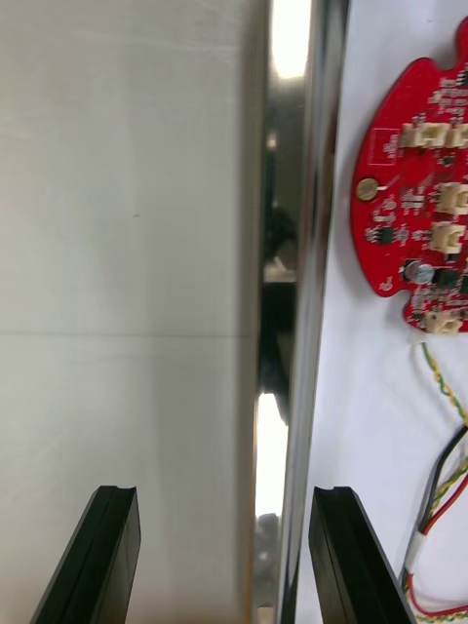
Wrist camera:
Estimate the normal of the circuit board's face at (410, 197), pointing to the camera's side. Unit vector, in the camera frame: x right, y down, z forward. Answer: [-0.05, 0.25, -0.97]
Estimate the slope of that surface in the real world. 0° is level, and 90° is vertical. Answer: 6 degrees
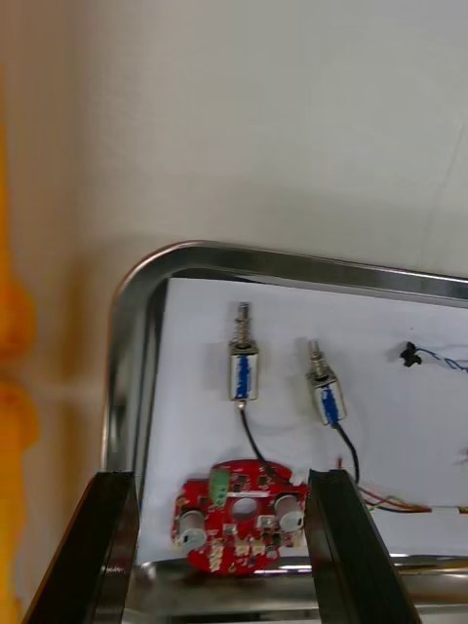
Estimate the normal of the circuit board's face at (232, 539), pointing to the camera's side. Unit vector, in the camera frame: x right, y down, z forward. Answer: [0.19, 0.24, -0.95]
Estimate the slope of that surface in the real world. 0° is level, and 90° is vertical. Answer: 7 degrees
